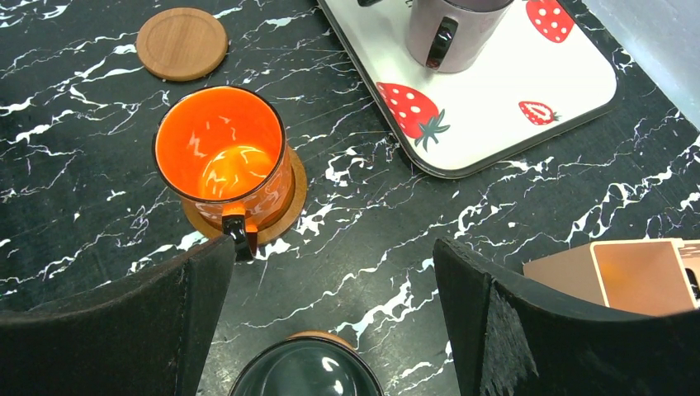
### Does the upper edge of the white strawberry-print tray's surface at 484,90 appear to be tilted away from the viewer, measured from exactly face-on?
Yes.

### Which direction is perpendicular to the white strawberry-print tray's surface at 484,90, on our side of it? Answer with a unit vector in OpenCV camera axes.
x=0.07, y=-0.34, z=-0.94

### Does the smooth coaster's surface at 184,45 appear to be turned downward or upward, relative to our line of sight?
Up.

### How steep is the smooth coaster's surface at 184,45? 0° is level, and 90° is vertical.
1 degree.

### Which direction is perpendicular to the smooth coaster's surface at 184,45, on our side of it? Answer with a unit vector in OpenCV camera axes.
x=0.06, y=-0.33, z=-0.94

